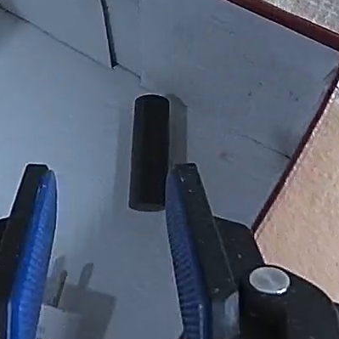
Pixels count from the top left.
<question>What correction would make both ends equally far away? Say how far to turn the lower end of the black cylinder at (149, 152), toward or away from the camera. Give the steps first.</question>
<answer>Ends: lower (143, 211); upper (155, 94)
Axis, upper to lower (right, down, forward): (-0.08, 0.97, -0.25)
Result: turn it away from the camera by 16 degrees</answer>
